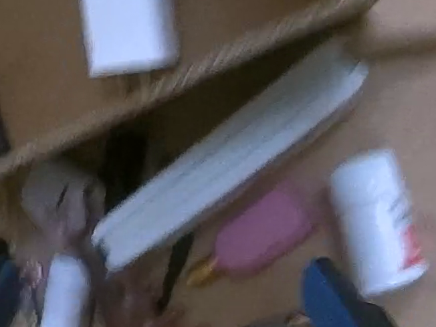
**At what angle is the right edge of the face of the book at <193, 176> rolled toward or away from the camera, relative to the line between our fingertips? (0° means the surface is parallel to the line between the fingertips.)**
toward by 27 deg

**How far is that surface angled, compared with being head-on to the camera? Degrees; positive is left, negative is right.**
23

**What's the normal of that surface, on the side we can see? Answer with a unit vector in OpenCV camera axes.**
[-0.34, 0.08, -0.94]

